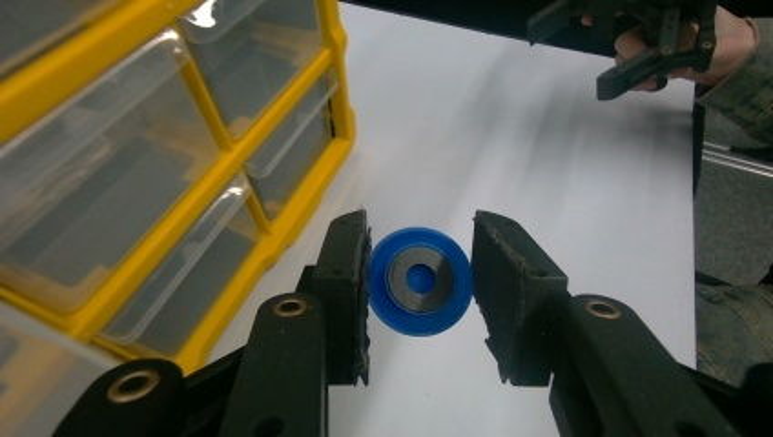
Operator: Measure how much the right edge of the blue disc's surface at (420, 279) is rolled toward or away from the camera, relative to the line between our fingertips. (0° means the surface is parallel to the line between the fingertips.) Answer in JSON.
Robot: {"direction": "none", "degrees": 0}
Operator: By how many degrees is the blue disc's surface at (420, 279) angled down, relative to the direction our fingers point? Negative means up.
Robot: -32
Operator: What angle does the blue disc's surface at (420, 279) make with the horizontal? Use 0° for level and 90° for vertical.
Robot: 19 deg.
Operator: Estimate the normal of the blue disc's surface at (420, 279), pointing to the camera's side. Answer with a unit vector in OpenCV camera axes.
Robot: [0.00, -0.25, -0.97]
